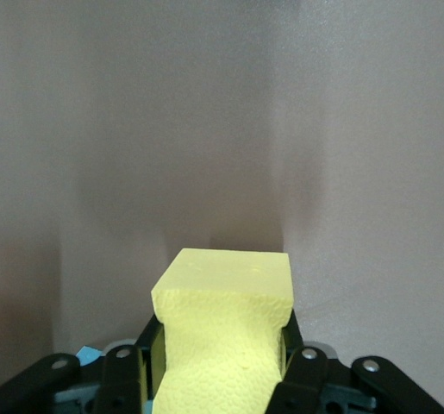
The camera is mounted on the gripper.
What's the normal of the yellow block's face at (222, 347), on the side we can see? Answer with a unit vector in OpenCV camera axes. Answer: [-0.11, 0.13, -0.99]
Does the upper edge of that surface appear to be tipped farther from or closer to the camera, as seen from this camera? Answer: Closer to the camera.
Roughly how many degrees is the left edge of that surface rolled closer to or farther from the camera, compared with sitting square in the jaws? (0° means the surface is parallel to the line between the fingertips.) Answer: 2 degrees farther from the camera.
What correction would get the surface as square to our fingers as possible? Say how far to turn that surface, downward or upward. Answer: Turn it 3 degrees upward.
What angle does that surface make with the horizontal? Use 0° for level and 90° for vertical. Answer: 1 degree.
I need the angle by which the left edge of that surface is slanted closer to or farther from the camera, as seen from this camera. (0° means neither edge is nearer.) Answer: 7 degrees farther from the camera.
